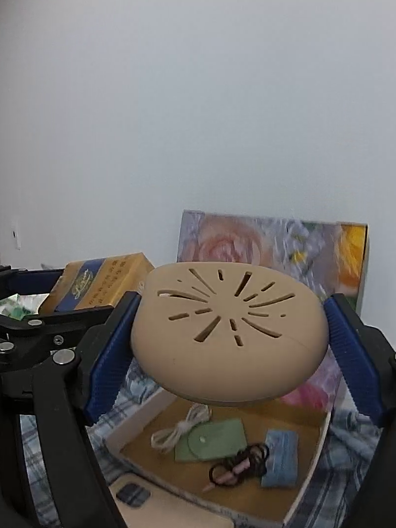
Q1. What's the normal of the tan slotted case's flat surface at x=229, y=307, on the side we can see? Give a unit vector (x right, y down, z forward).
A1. [-0.03, -0.76, -0.65]

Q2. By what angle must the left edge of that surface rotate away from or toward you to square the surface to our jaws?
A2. turn it away from me by 2 degrees

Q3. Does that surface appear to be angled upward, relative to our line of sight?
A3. yes

